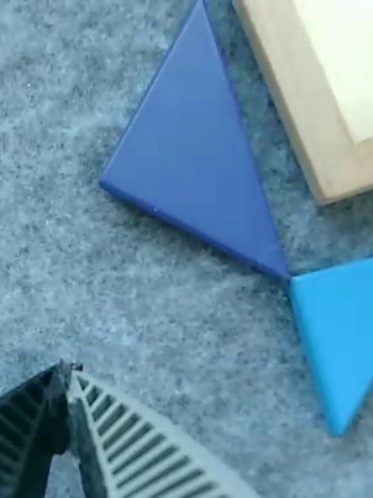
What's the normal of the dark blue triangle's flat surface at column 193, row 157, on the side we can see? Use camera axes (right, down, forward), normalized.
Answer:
(0.00, -0.15, -0.99)
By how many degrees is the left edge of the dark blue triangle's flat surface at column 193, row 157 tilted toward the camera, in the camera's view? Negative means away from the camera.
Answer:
0
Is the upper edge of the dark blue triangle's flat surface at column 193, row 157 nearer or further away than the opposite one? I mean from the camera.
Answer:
Further away.
